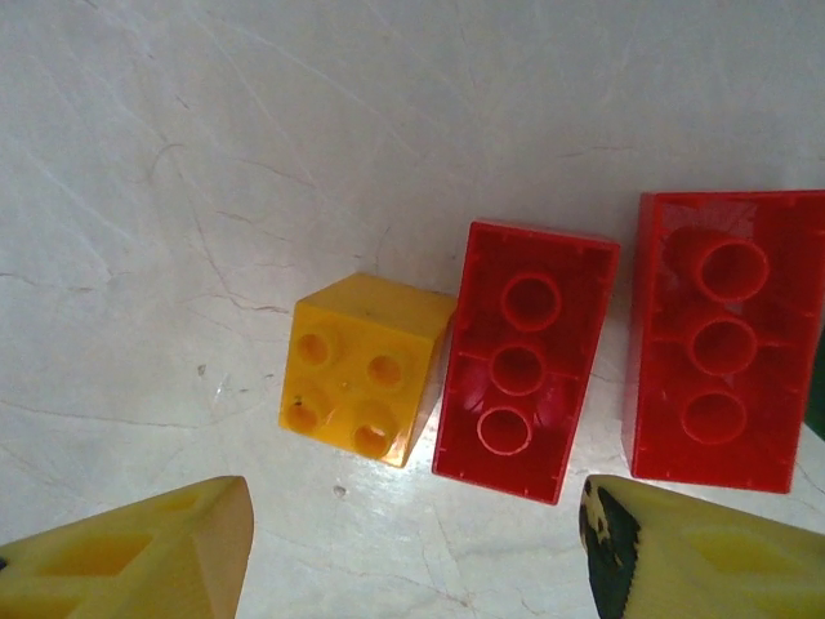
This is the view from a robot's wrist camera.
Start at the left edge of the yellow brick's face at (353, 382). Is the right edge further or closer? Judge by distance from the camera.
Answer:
closer
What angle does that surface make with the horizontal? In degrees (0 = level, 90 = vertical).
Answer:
5°
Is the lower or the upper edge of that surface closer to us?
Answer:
upper
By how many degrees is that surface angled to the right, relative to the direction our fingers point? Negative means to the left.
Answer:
-10
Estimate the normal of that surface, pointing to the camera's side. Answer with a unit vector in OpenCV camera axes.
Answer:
[-0.17, 0.20, -0.97]
